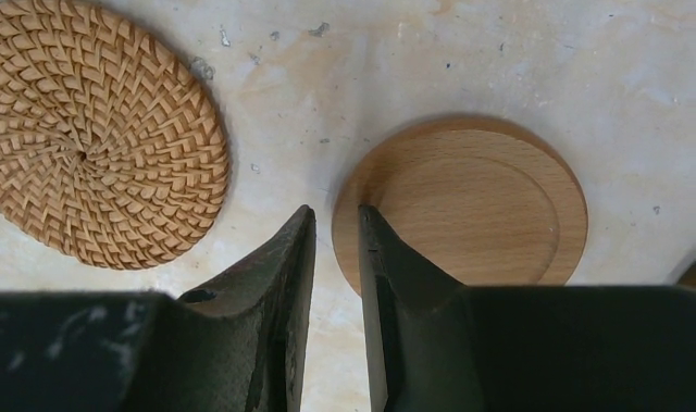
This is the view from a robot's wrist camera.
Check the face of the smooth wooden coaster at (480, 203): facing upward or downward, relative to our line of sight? down
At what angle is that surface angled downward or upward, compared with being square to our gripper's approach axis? 24° up
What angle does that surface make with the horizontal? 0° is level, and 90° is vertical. 1°
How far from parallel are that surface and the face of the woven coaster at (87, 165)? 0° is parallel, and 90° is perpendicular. 0°
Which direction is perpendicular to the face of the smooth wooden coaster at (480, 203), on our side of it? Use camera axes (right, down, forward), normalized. [-0.11, 0.53, -0.84]
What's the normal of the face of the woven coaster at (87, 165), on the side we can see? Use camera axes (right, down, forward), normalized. [-0.11, 0.53, -0.84]
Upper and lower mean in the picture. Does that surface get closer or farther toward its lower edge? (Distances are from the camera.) farther
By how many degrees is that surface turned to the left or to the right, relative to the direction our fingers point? 8° left
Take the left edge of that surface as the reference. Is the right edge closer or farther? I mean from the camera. closer
